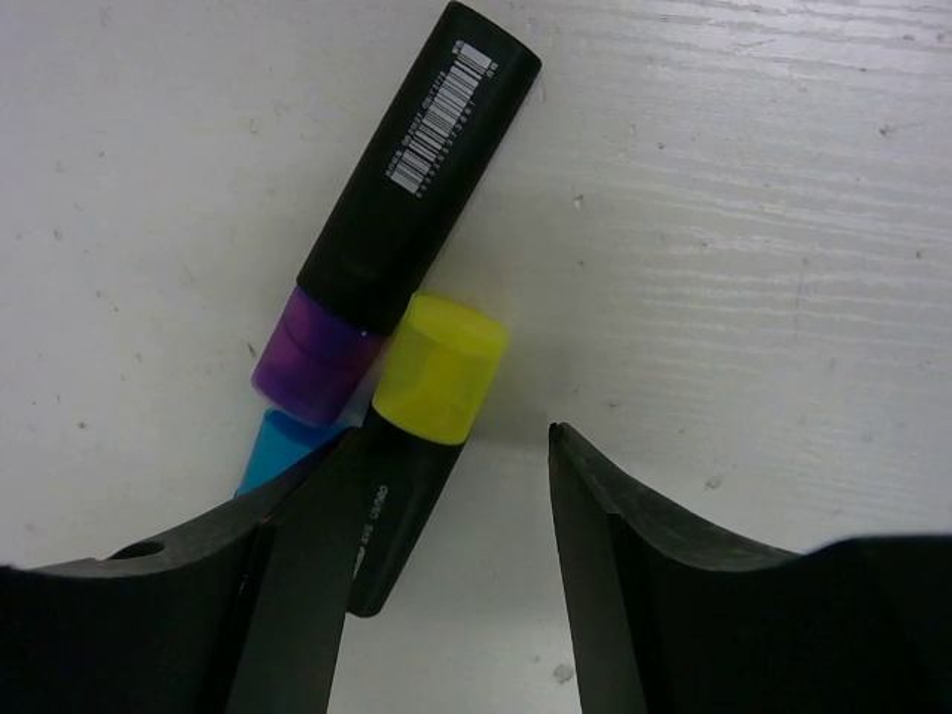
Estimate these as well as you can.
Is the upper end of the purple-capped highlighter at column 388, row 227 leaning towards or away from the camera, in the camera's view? towards
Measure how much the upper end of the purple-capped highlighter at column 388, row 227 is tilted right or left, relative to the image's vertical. right by 29°
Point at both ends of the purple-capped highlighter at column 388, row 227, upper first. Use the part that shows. column 499, row 27 and column 287, row 412
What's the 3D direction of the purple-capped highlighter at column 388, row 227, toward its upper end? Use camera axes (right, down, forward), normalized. (0.52, -0.78, -0.34)
